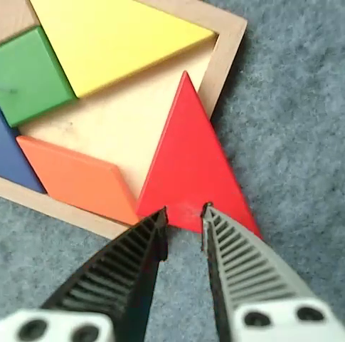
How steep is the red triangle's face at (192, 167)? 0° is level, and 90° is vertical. 5 degrees
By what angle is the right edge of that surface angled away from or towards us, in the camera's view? 1 degree towards
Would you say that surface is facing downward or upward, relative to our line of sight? down
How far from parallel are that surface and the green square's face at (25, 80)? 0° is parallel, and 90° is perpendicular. 5 degrees
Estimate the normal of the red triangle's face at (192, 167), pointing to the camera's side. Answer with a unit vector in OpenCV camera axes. (-0.08, 0.29, -0.95)
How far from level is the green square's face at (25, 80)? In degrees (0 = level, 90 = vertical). 1 degree
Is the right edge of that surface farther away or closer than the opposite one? closer
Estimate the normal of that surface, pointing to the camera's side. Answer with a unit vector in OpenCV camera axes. (-0.13, 0.21, -0.97)
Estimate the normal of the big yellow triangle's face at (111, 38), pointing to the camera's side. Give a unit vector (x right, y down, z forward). (-0.10, 0.19, -0.98)
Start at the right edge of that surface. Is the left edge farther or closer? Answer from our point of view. farther
